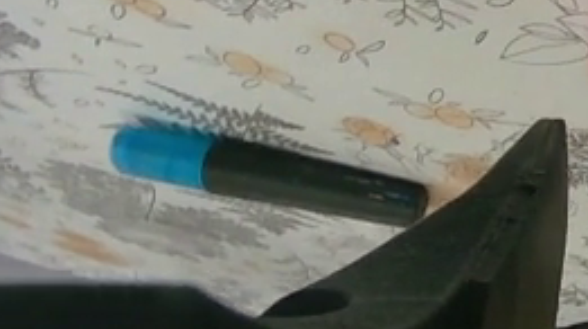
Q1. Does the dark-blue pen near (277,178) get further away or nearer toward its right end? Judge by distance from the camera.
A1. nearer

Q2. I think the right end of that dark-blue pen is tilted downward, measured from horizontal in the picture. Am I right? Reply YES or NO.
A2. YES

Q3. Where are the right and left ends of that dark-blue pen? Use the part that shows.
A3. (425,208) and (112,145)

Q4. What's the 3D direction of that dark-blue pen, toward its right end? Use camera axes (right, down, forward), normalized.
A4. (0.94, 0.23, -0.25)

